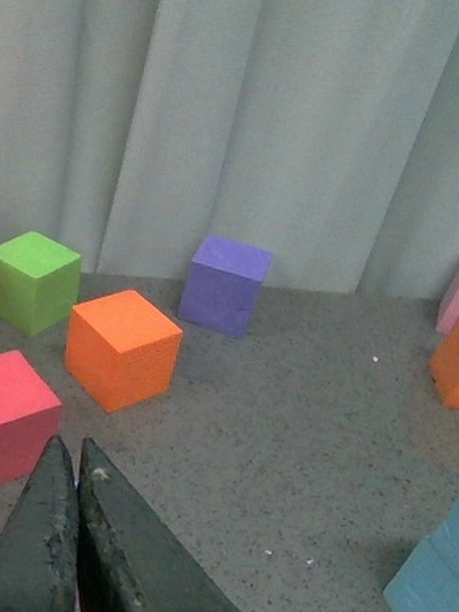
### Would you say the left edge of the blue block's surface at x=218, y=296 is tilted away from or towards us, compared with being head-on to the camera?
Away.

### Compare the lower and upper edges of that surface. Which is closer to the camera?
Upper.

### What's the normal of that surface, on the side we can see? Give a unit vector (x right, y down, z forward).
(-0.23, 0.48, -0.84)

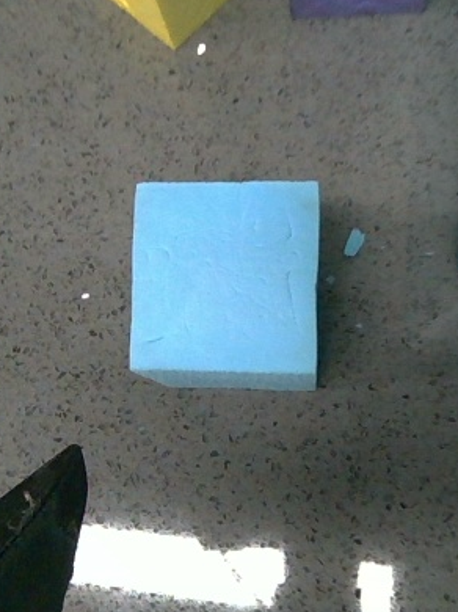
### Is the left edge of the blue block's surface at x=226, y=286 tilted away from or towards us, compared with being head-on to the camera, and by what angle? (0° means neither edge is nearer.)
8 deg away.

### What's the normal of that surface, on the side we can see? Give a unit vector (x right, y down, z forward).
(-0.13, -0.21, -0.97)

